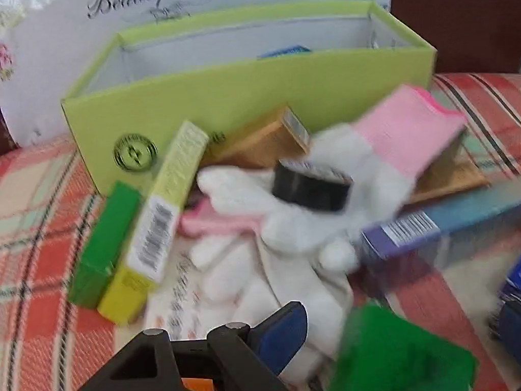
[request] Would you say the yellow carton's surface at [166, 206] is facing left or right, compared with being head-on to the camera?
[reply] right
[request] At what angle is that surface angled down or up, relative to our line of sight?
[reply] 37 deg up
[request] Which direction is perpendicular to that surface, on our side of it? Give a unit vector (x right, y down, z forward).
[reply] [0.54, -0.58, -0.62]
